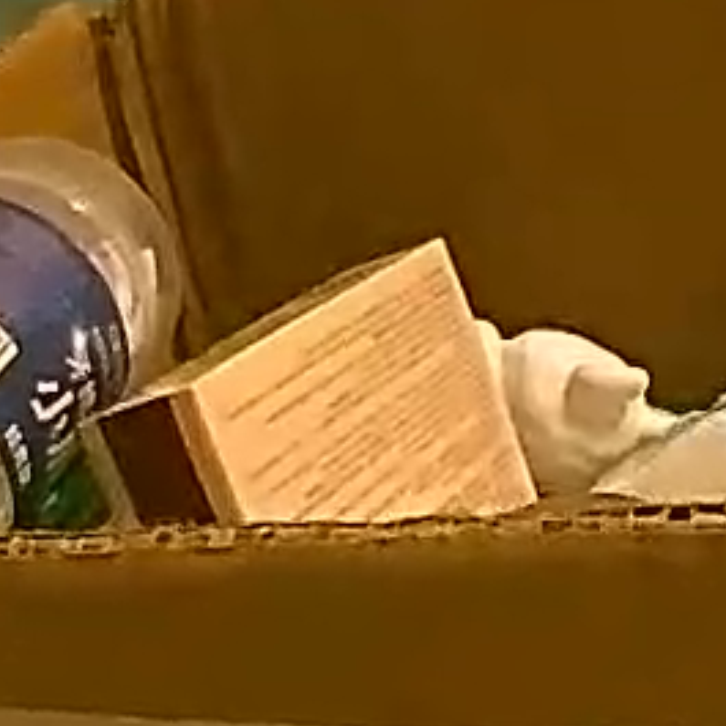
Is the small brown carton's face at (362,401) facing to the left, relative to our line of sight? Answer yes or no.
No
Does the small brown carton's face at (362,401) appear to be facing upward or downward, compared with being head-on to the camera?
Upward
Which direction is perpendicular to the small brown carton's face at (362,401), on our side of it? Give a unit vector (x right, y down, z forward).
(0.80, -0.24, -0.55)
